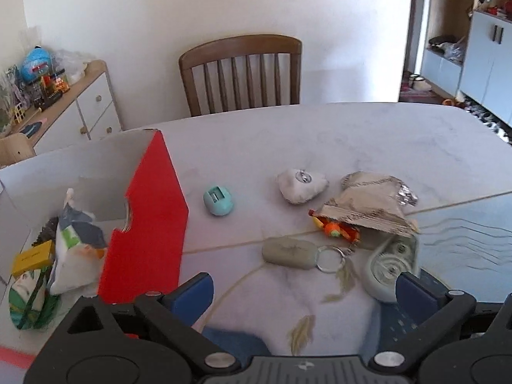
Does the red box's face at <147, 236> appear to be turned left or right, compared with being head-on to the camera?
Right
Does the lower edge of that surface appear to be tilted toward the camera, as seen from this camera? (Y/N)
Y
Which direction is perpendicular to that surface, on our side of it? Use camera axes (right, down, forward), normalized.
[0.99, -0.11, -0.06]
